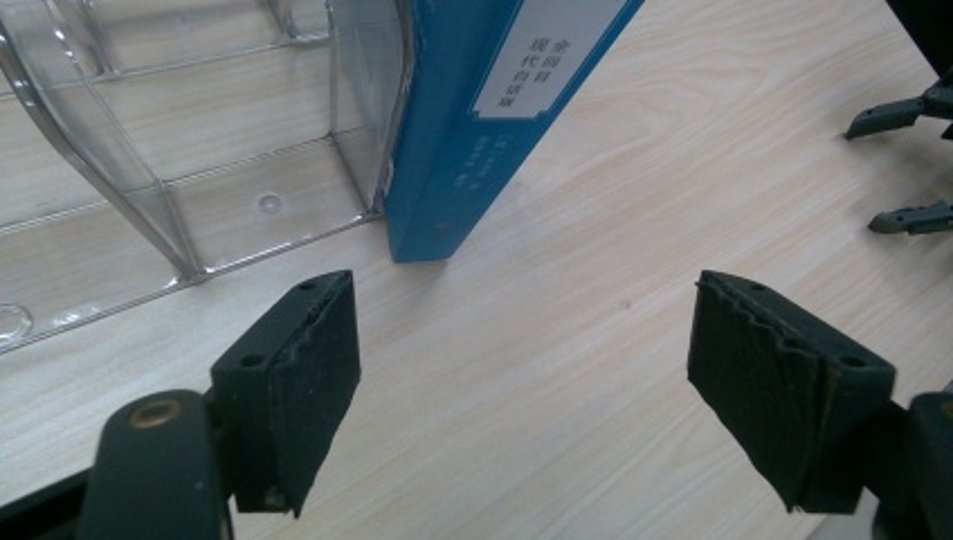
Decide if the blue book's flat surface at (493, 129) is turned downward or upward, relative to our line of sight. Down.
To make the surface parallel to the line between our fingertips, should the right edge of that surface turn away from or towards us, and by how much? Turn it towards us by 9°.
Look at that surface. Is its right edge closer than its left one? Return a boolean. False
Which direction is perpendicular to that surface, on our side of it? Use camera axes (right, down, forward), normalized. x=0.15, y=0.96, z=-0.24
